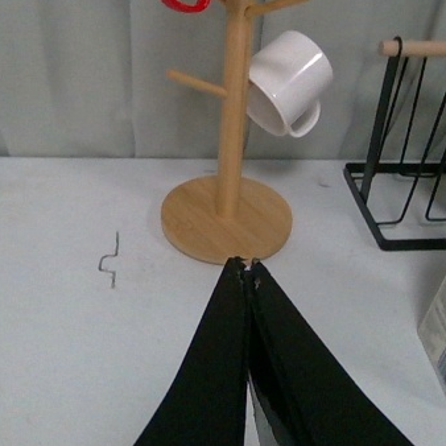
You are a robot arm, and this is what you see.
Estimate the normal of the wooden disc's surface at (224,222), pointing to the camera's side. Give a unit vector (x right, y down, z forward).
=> (0.06, -0.76, -0.65)
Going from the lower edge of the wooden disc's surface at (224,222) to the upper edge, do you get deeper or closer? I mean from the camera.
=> Deeper
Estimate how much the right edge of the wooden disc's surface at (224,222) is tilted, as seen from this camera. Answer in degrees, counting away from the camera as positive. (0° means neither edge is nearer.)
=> 6
